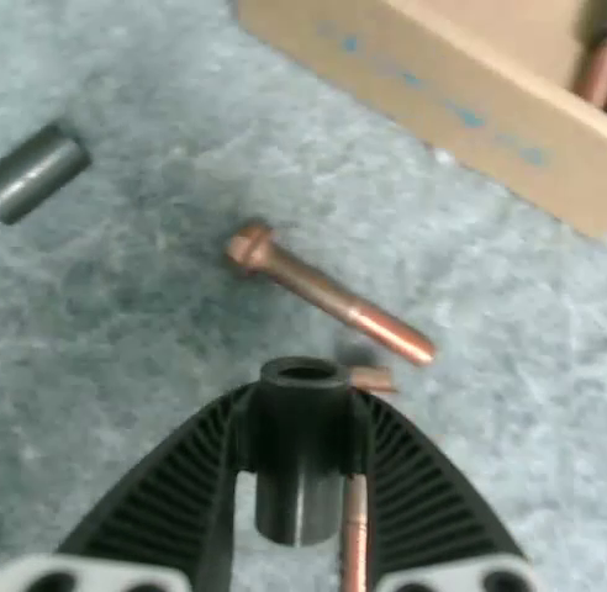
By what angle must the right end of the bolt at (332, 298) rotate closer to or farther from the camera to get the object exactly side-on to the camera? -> Turn it farther from the camera by 1°.
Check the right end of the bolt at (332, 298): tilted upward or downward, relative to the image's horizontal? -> Down.
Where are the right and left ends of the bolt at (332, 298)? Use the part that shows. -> (433, 358) and (231, 237)
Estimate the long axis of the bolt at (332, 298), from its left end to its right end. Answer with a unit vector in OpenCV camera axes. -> x=0.85, y=0.51, z=-0.07
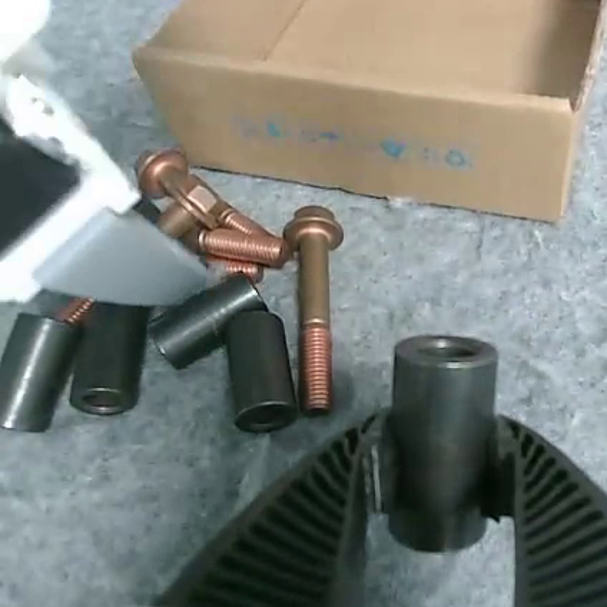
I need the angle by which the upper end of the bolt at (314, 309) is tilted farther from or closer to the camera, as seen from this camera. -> Farther by 31°.
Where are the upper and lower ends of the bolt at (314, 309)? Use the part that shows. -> (311, 206) and (318, 413)
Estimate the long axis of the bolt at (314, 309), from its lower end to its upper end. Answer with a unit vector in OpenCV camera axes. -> x=-0.02, y=-0.86, z=0.51
